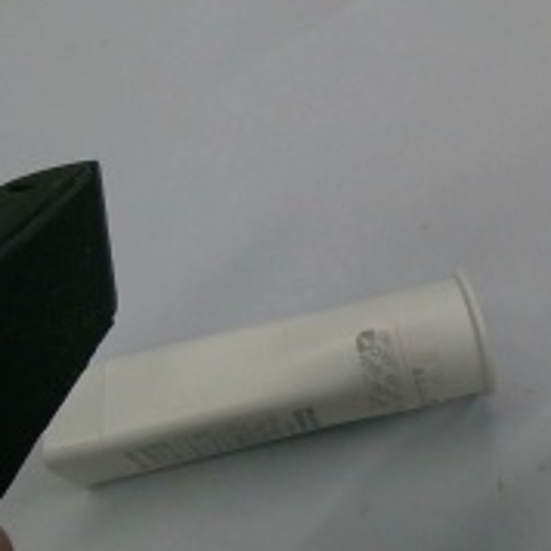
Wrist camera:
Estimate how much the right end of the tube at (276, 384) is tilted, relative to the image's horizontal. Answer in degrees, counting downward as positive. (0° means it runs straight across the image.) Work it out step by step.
Ends: right (486, 332); left (39, 441)
Result: -14
